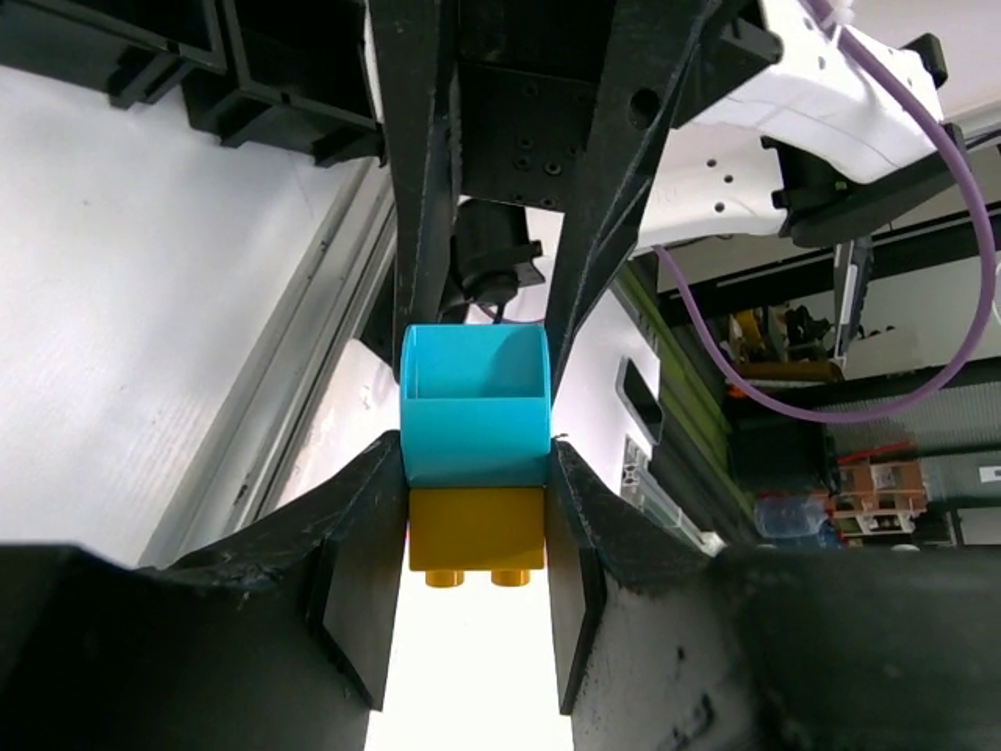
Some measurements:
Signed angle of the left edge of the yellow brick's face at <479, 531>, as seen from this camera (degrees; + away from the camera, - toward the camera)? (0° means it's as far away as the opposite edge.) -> 2
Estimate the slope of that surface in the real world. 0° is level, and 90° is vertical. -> 55°
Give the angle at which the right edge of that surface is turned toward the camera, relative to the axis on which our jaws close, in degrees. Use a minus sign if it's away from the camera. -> -1
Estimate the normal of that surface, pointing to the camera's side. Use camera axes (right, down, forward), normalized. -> (0.01, 0.01, -1.00)
